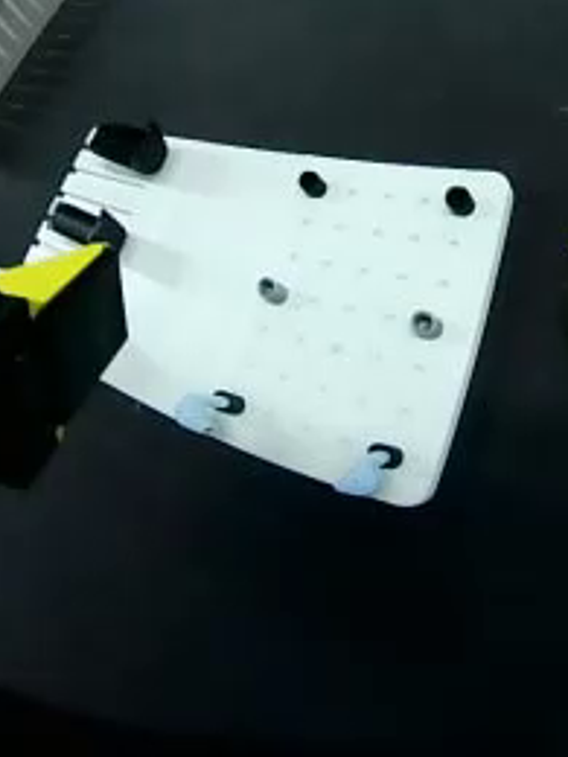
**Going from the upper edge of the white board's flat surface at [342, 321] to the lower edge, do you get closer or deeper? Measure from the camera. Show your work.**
Normal (right, down, forward): [-0.46, -0.19, -0.87]
Result: closer

